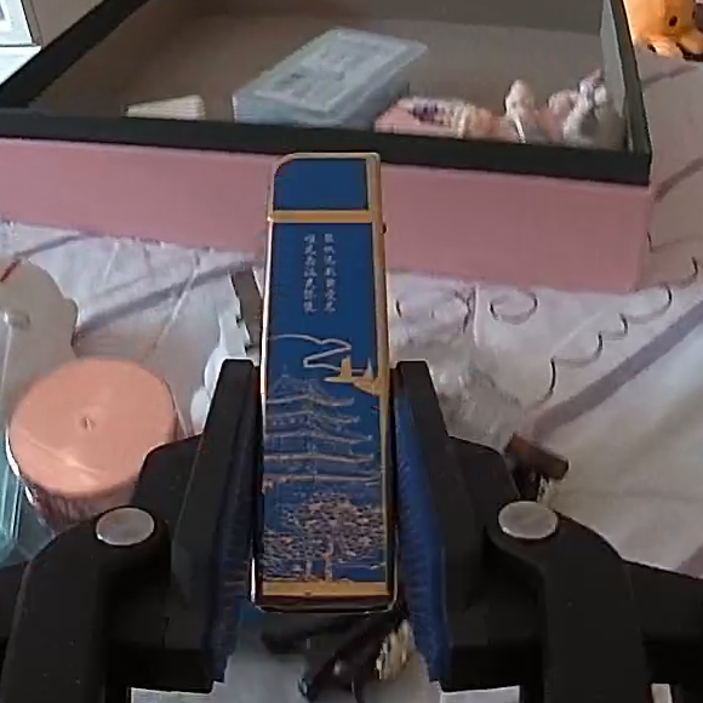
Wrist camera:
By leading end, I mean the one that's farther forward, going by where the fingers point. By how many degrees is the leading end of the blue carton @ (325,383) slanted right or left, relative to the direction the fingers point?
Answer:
2 degrees right.
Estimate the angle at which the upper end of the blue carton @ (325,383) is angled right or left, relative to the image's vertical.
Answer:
1 degree right.
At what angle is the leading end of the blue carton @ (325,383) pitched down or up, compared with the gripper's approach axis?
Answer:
34 degrees up.
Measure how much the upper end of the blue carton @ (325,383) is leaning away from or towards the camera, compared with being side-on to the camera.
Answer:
30 degrees away from the camera.
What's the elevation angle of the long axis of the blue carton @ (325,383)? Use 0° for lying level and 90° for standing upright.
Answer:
13 degrees.
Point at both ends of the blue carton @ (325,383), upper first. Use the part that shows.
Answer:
(330,154) and (320,610)
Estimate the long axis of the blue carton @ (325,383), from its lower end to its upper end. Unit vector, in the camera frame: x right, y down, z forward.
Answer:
(0.00, -0.87, 0.49)
